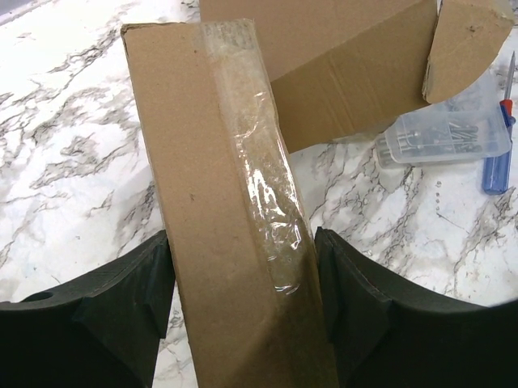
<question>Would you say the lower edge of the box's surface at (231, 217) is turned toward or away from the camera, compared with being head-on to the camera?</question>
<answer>toward</answer>
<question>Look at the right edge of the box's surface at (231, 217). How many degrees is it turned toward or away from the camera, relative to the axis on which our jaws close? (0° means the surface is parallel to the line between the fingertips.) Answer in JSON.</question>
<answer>{"direction": "away", "degrees": 10}</answer>
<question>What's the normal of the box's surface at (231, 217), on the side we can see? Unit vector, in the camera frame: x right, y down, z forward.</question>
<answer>x=0.16, y=-0.22, z=-0.96</answer>
